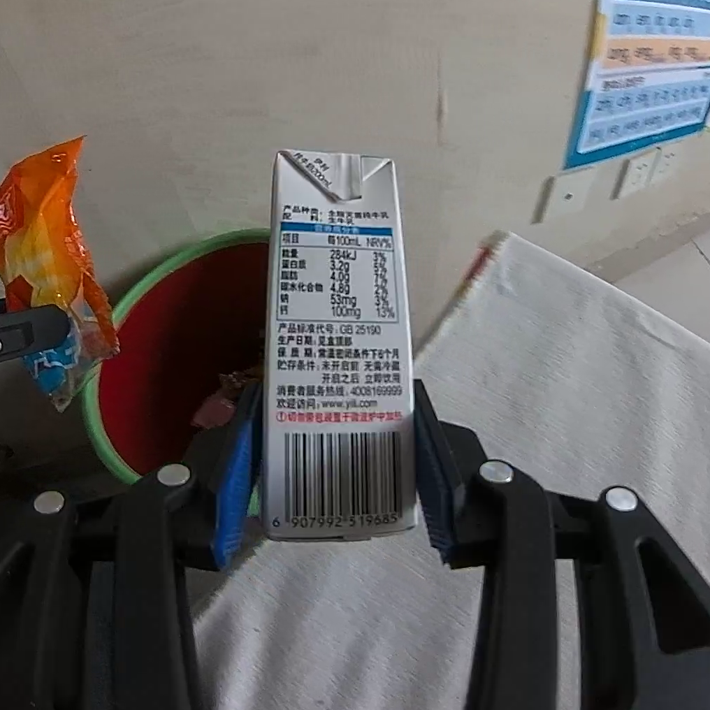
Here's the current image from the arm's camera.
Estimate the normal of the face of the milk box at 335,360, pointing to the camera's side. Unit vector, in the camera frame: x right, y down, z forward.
x=0.18, y=-0.21, z=-0.96
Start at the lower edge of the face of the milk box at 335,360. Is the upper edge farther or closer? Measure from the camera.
farther
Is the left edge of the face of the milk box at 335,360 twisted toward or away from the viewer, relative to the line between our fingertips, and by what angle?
toward by 8°
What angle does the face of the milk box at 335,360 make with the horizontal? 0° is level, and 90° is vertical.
20°
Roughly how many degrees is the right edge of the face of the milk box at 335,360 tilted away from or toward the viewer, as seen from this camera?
away by 8°
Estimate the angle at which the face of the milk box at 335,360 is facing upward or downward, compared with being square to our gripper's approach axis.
up by 36°
